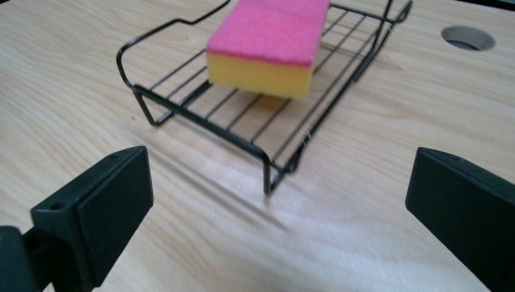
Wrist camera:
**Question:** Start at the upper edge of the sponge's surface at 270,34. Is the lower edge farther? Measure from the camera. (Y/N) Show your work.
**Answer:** Normal (right, down, forward): (-0.03, -0.60, -0.80)
Result: N

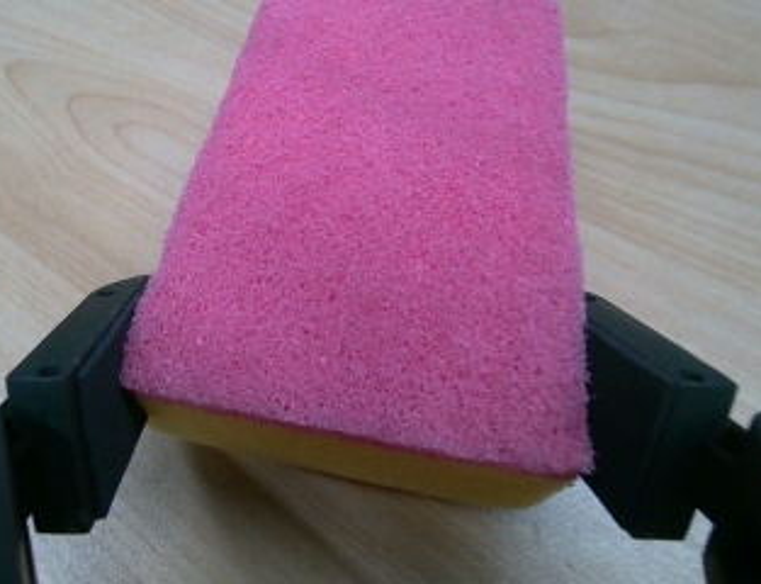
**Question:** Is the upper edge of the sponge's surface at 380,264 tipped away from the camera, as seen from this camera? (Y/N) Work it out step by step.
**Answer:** Normal (right, down, forward): (0.11, -0.46, -0.88)
Result: Y

